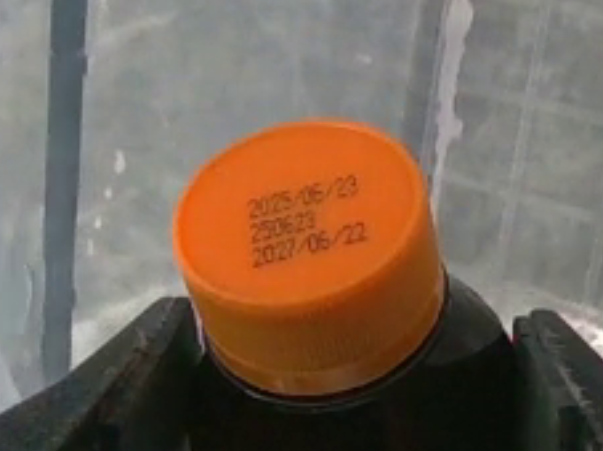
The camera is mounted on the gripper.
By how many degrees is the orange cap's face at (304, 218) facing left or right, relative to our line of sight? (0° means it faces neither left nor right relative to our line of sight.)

left by 16°

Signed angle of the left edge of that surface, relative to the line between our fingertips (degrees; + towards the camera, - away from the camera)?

-8

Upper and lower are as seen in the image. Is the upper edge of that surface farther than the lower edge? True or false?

true

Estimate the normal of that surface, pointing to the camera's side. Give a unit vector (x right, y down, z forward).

[-0.21, -0.64, -0.74]

